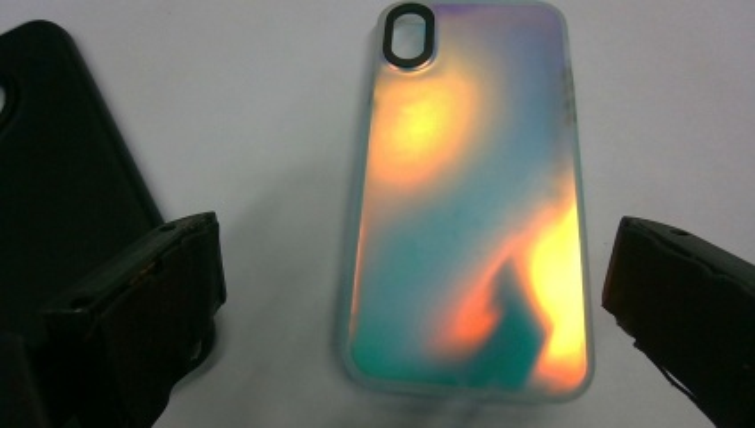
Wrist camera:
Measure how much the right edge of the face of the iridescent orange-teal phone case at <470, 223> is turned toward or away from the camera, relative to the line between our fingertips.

Toward the camera by 3°

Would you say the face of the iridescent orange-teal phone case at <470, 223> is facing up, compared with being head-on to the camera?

Yes

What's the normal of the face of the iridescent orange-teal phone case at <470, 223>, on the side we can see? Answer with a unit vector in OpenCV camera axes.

(-0.05, -0.33, -0.94)

